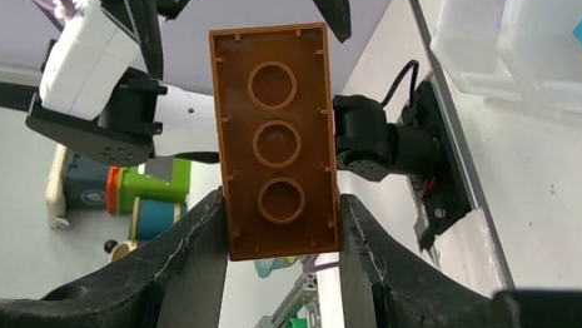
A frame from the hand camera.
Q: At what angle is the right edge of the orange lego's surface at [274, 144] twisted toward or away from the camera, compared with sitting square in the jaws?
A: 0 degrees
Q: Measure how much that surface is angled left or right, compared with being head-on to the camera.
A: left by 4 degrees
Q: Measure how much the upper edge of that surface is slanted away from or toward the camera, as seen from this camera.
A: toward by 6 degrees
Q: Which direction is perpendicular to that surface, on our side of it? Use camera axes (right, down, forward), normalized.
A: [-0.04, 0.15, -0.99]
